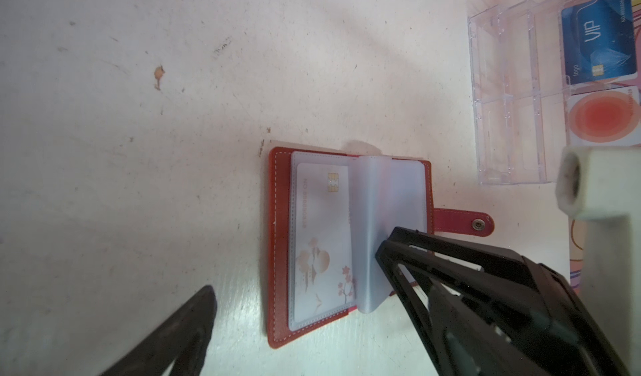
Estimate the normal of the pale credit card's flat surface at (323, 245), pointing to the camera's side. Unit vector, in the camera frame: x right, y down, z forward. (0.55, 0.03, -0.83)
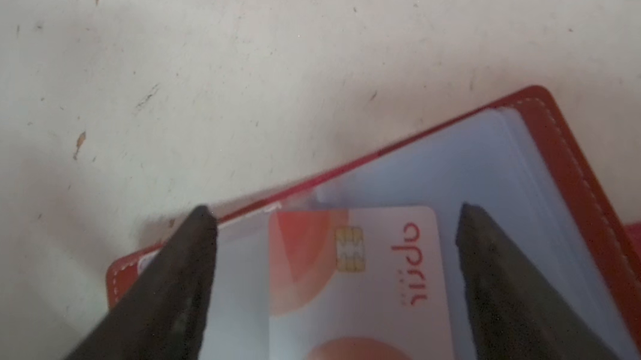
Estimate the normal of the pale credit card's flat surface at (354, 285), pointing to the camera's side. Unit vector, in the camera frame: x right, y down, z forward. (-0.30, 0.09, -0.95)
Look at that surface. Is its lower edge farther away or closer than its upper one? Farther away
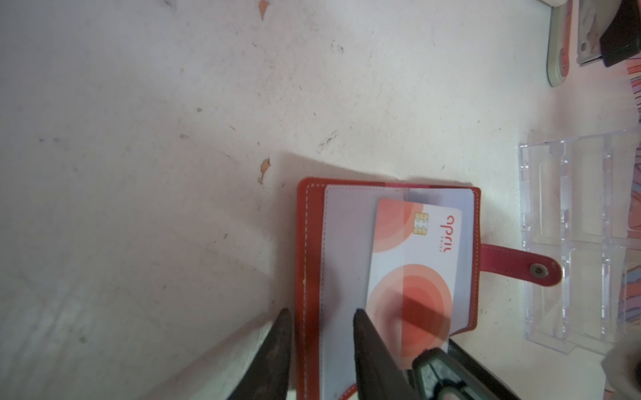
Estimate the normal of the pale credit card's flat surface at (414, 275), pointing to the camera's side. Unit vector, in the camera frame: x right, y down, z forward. (0.27, 0.06, -0.96)
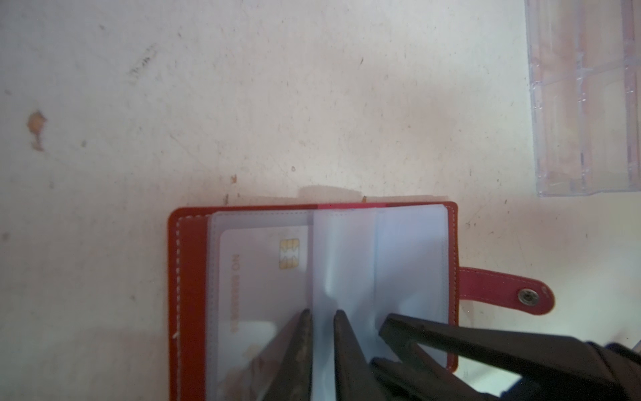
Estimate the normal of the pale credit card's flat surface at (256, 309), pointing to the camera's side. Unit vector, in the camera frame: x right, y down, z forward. (0.43, 0.03, -0.90)
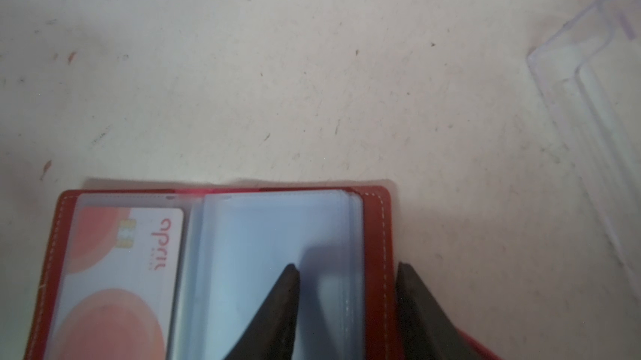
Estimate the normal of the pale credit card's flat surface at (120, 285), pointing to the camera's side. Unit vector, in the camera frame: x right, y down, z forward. (-0.22, -0.05, -0.97)
